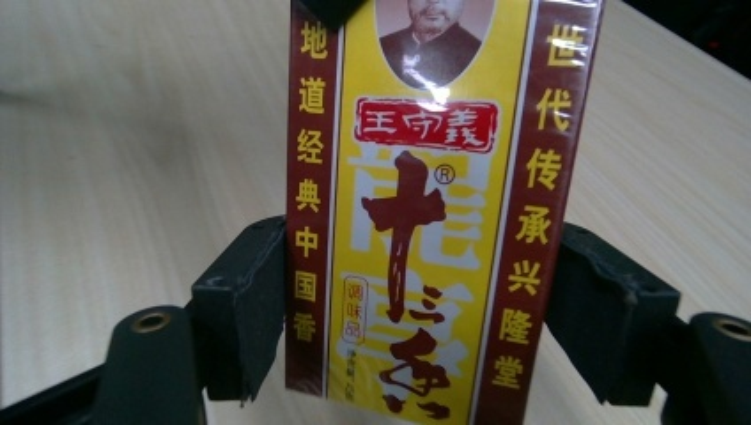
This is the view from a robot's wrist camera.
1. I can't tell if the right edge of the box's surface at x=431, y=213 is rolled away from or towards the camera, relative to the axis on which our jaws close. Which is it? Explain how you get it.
Normal (right, down, forward): [-0.23, 0.21, -0.95]
Line between the fingertips: [1.00, 0.01, 0.01]
Result: towards
